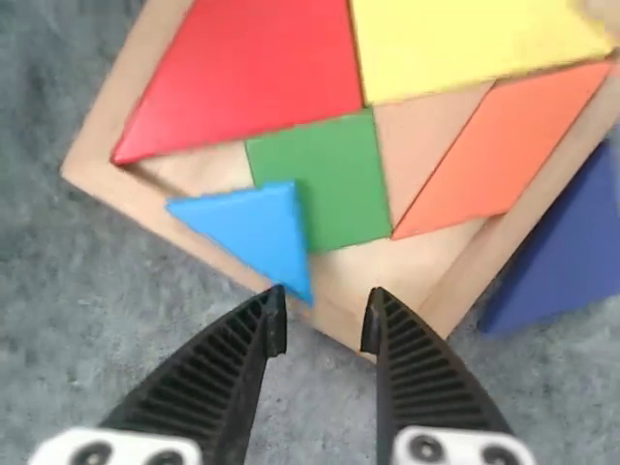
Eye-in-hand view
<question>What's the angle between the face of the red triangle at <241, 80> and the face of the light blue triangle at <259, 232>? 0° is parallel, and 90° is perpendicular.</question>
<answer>1°</answer>
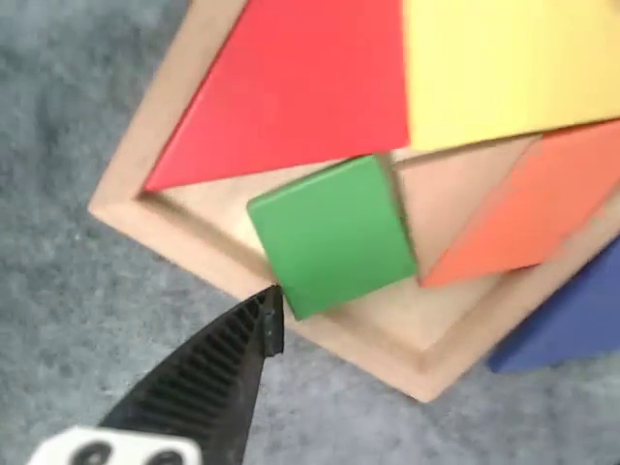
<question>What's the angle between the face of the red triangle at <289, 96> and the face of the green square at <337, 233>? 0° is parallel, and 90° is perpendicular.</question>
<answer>1°</answer>
